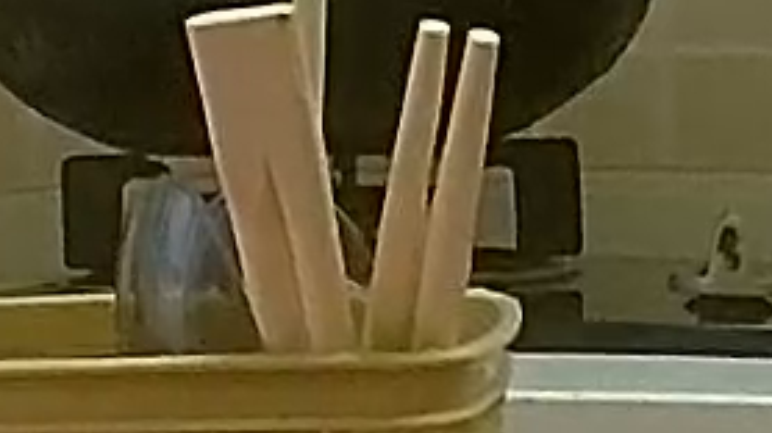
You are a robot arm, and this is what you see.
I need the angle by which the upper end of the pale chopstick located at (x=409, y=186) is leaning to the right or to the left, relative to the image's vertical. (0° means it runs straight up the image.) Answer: 8 deg right
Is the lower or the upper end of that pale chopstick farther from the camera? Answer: Lower
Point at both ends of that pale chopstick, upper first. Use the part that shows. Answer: (x=434, y=20) and (x=385, y=352)
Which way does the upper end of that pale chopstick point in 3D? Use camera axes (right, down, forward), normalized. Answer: [0.13, -0.91, -0.39]
